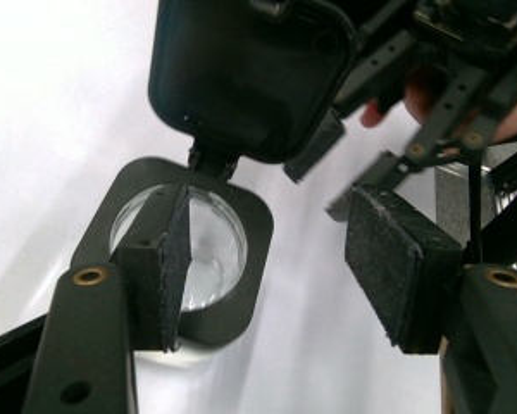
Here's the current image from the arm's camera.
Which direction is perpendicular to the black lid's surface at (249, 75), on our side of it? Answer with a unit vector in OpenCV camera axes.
(-0.17, 0.68, -0.71)
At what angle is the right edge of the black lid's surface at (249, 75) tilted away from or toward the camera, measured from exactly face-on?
12° toward
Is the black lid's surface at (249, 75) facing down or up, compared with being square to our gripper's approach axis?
down
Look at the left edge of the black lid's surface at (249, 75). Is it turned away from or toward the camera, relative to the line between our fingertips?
away
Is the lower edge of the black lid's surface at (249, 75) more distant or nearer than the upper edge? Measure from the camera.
more distant
